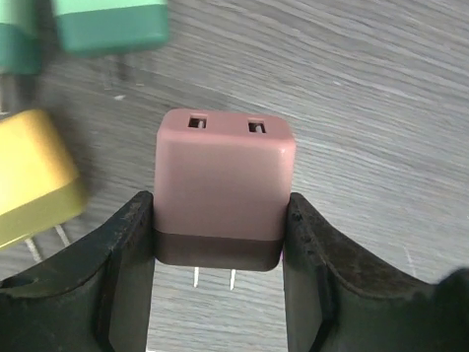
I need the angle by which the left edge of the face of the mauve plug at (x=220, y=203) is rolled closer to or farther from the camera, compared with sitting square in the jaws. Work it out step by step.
Normal (right, down, forward): (0.02, 0.38, -0.93)
Line between the fingertips: (1.00, 0.00, 0.03)
Result: 0 degrees
